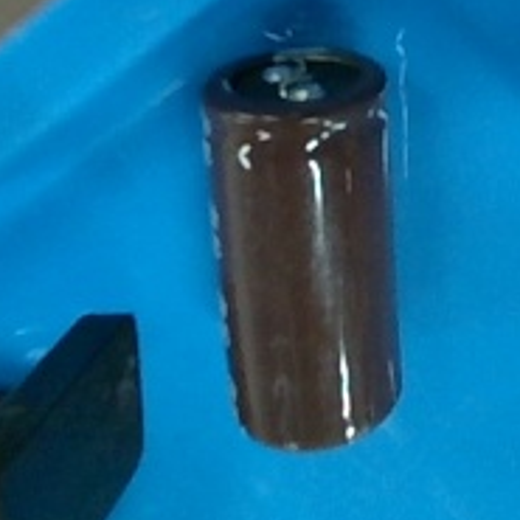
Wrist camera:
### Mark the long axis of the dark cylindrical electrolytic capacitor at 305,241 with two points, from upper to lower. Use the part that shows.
287,50 and 325,446

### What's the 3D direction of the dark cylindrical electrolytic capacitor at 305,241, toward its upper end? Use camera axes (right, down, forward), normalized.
(-0.12, -0.85, -0.52)

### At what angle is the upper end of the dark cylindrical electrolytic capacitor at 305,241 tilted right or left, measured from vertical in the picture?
6 deg left

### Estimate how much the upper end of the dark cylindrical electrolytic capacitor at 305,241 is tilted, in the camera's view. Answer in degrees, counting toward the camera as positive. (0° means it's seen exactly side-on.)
32

